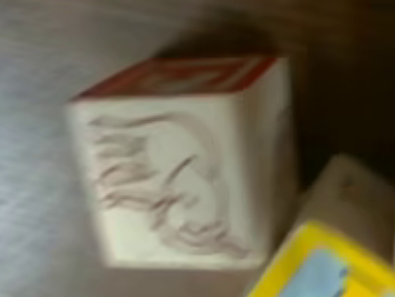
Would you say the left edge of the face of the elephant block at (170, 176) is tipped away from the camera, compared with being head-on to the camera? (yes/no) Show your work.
Normal (right, down, forward): [-0.34, 0.37, -0.86]
Result: Yes

